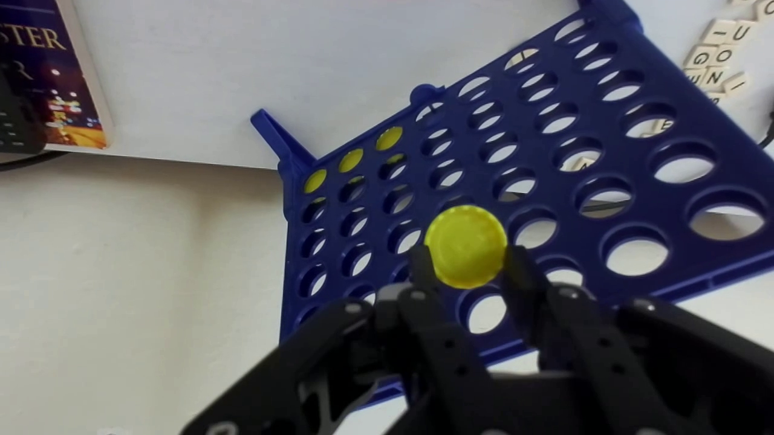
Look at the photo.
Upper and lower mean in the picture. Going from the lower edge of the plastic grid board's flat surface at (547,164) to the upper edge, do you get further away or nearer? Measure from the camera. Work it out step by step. Normal (right, down, forward): x=-0.55, y=-0.51, z=-0.66
Result: Further away.
